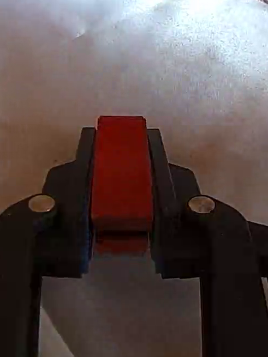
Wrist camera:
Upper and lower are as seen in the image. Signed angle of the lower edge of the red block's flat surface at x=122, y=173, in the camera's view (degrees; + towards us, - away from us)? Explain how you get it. Normal (right, down, forward): x=0.02, y=-0.67, z=-0.74
Result: 43
